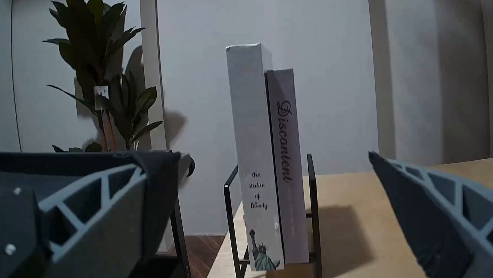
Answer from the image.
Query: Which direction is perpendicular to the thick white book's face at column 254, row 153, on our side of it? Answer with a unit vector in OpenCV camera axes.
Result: [-0.12, 0.23, -0.96]
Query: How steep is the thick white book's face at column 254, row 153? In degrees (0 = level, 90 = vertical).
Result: 90°.
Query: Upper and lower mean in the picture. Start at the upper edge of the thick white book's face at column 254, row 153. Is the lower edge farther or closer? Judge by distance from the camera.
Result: Farther.
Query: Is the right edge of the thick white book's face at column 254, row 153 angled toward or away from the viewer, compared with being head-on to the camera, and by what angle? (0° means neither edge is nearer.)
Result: Toward by 6°.
